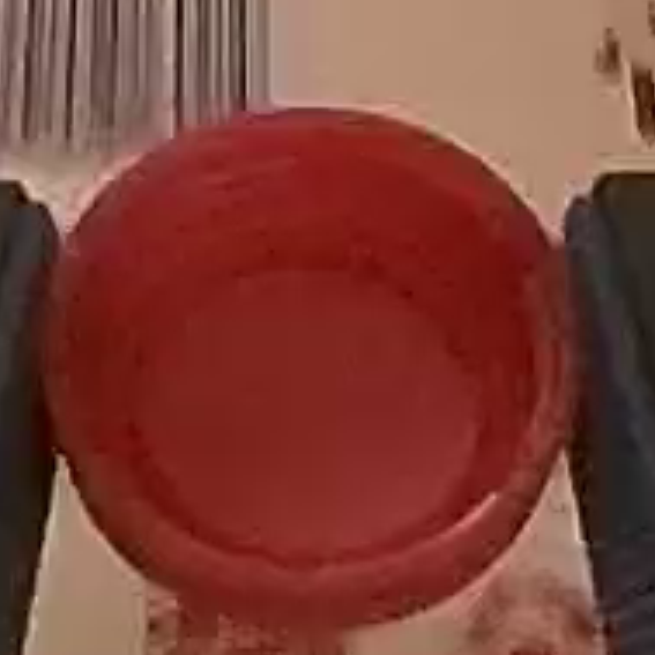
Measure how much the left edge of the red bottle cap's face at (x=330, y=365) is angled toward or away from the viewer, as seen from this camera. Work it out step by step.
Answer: Normal (right, down, forward): (0.04, -0.06, -1.00)
Result: toward by 2 degrees
